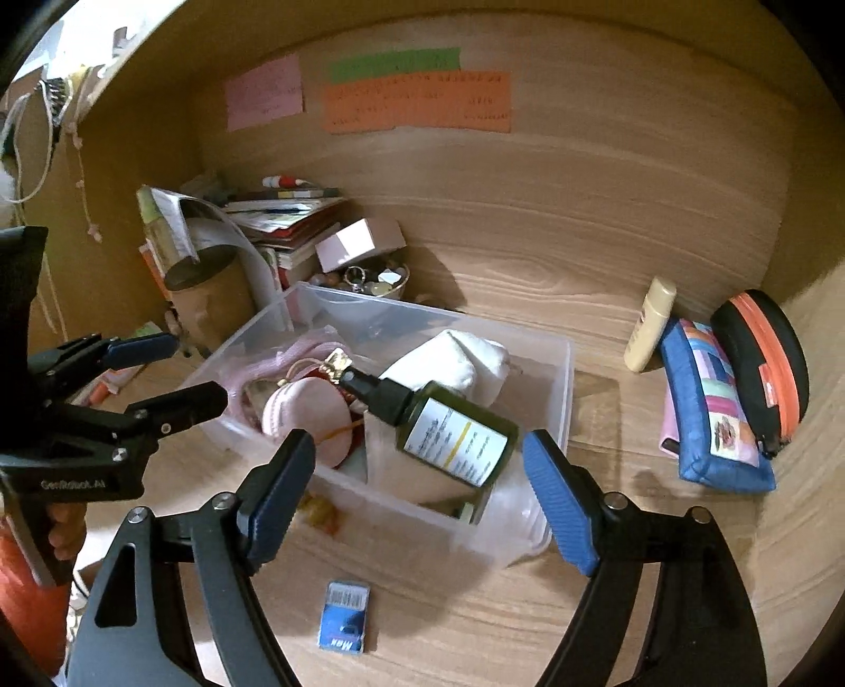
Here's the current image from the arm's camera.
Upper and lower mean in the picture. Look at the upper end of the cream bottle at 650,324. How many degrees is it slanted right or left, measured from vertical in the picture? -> 23° right
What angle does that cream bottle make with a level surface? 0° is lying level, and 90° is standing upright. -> 89°
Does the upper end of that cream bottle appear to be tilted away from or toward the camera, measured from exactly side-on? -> toward
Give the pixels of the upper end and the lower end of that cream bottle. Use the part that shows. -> 667,279 and 630,369
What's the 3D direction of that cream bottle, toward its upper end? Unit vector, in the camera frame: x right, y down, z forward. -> [-0.05, -0.76, -0.65]
